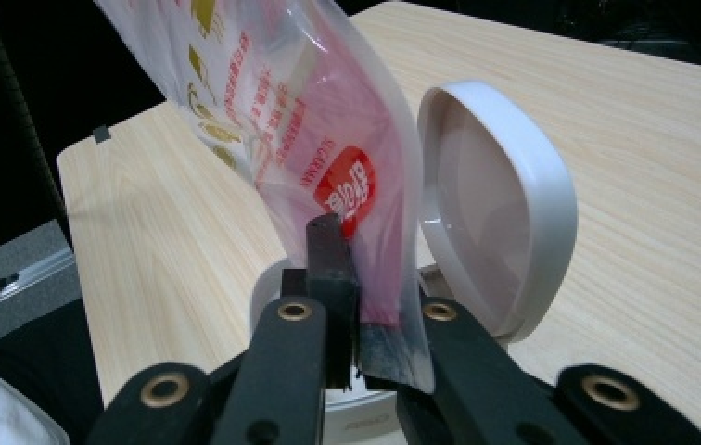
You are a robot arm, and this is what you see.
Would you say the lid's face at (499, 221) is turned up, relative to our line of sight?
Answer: no
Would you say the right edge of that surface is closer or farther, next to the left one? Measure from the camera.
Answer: closer
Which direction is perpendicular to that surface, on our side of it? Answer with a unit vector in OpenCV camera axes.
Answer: x=-0.98, y=0.18, z=-0.07
